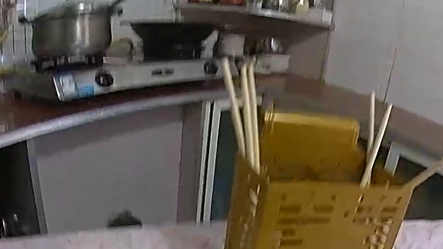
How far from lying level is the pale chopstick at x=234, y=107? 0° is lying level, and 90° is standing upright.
68 degrees
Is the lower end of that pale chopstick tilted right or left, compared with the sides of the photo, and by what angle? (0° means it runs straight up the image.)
right by 11 degrees
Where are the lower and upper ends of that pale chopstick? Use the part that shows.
x=244, y=157 and x=224, y=58
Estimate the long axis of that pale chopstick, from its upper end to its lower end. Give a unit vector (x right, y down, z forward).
[0.19, 0.98, 0.03]
